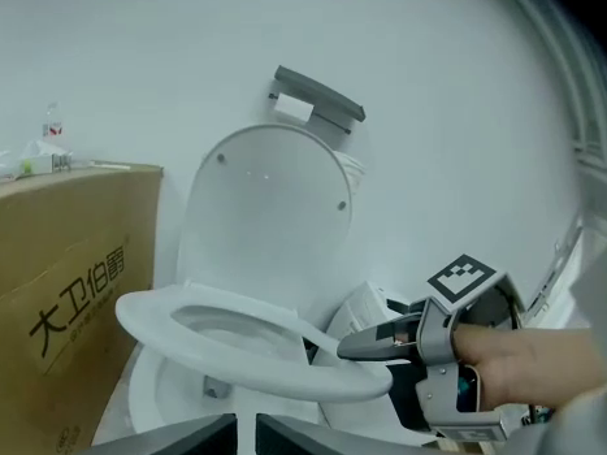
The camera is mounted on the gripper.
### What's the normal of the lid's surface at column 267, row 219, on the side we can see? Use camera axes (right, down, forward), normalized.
x=0.27, y=0.13, z=-0.95

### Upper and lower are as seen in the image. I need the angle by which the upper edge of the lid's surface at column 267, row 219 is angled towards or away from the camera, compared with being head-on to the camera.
5° towards.

